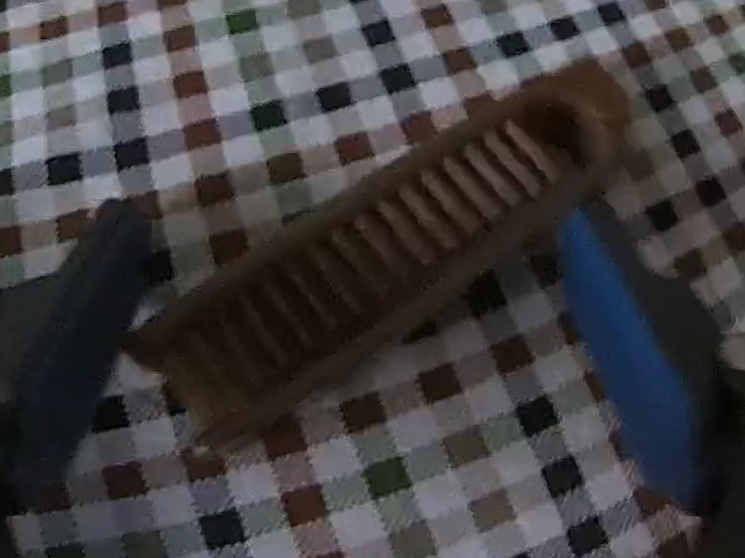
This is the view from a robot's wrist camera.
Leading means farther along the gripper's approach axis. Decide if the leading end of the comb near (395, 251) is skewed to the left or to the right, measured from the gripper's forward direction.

To the right.

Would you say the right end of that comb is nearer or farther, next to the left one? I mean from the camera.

Farther.

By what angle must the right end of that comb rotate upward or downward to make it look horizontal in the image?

Turn it 35 degrees downward.

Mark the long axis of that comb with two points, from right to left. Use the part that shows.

(617, 82) and (161, 401)

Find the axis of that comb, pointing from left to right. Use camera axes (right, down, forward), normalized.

x=0.80, y=-0.56, z=0.22

